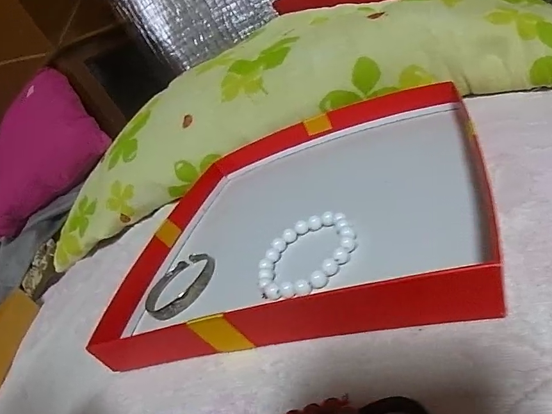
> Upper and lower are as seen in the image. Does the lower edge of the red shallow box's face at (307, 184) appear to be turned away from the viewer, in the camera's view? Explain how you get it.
Normal (right, down, forward): x=-0.48, y=-0.78, z=-0.40
Result: No.
